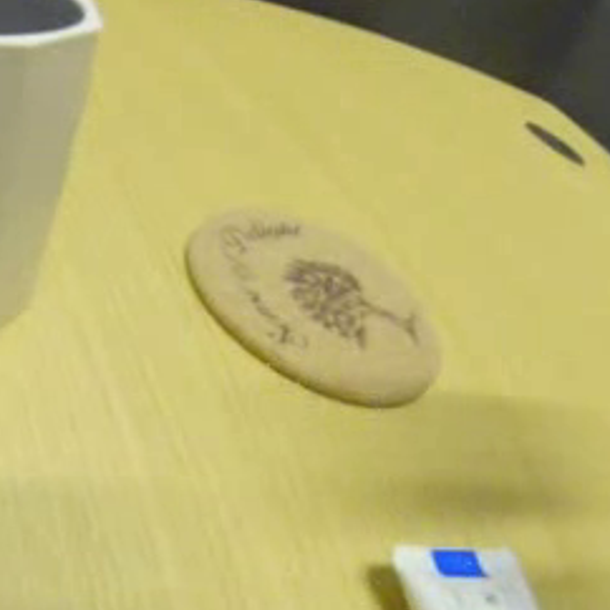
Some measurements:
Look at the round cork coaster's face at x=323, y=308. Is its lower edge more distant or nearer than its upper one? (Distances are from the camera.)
Nearer
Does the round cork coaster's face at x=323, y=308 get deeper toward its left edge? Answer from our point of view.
No
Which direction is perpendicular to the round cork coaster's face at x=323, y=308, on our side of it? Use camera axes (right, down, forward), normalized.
(0.43, -0.69, -0.59)
